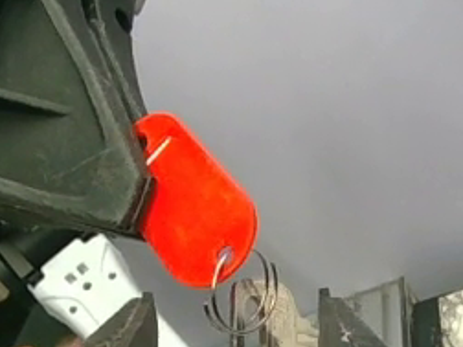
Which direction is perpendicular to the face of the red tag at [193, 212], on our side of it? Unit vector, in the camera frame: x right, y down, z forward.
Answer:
(-0.53, -0.38, -0.76)
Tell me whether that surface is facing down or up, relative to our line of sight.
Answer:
up
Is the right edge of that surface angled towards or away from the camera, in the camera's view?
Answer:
towards the camera
